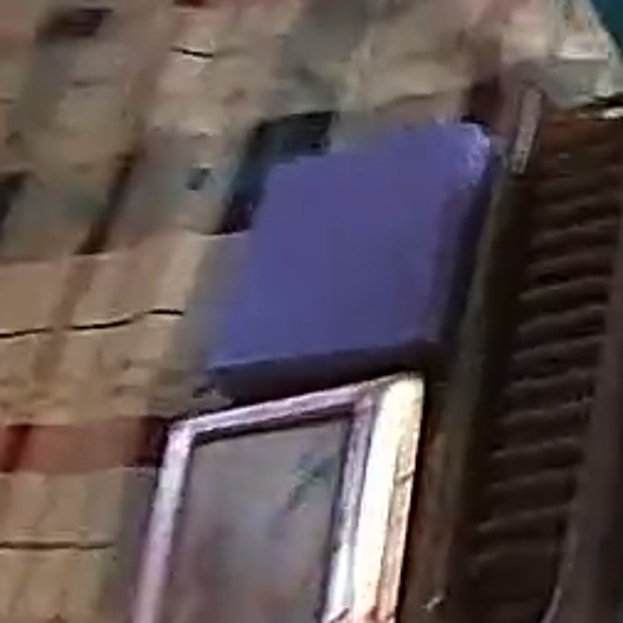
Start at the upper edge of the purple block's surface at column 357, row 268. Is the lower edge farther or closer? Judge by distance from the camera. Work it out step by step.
Normal (right, down, forward): (-0.53, -0.57, -0.63)
Result: Closer

